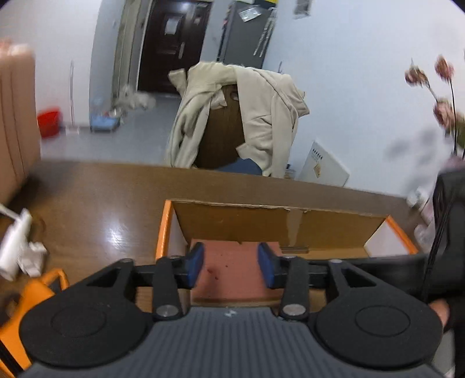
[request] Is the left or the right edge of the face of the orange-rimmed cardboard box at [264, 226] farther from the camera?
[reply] Right
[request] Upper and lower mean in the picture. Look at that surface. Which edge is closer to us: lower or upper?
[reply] Upper
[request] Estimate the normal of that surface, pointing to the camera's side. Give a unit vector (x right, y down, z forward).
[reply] [0.18, 0.45, -0.87]
